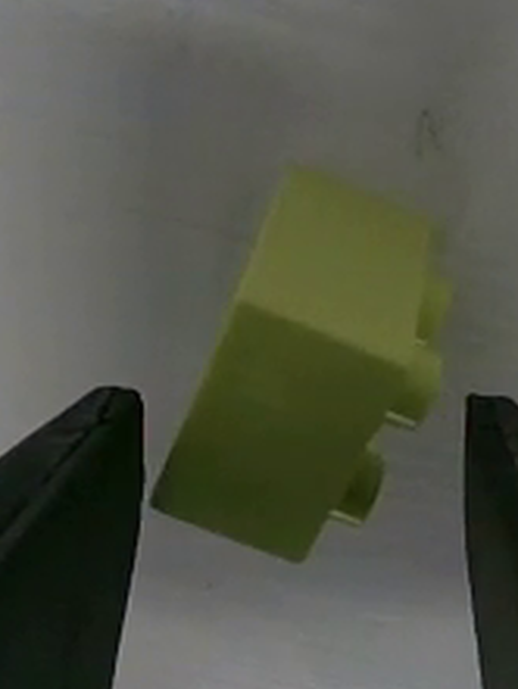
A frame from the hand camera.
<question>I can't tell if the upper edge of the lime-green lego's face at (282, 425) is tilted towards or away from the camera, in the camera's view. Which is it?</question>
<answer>towards</answer>
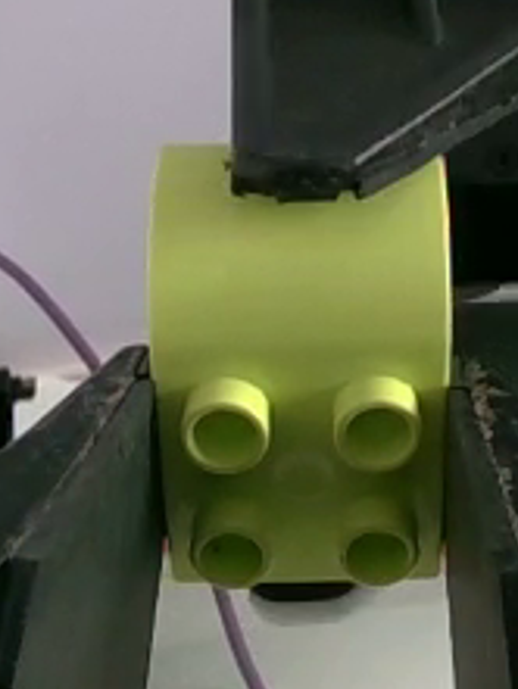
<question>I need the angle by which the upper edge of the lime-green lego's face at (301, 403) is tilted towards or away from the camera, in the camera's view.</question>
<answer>26° towards</answer>
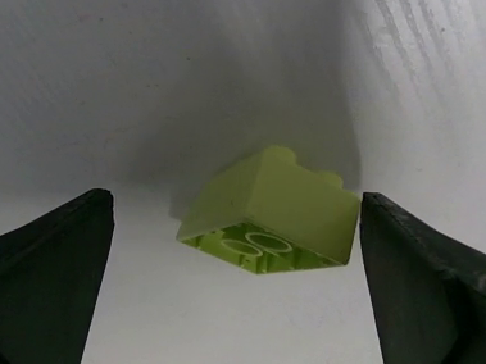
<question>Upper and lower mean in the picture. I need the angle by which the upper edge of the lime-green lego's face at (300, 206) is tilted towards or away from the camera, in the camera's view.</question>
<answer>9° away</answer>
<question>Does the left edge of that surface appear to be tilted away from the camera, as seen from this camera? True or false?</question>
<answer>false</answer>
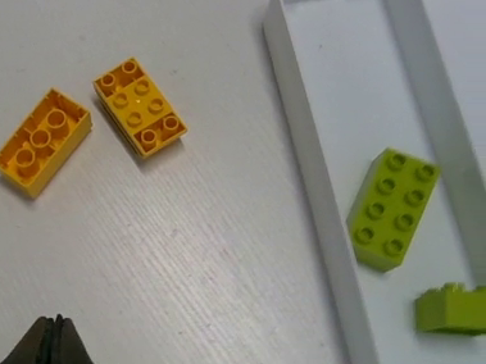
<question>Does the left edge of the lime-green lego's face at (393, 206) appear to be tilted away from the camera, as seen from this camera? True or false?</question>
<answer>false</answer>
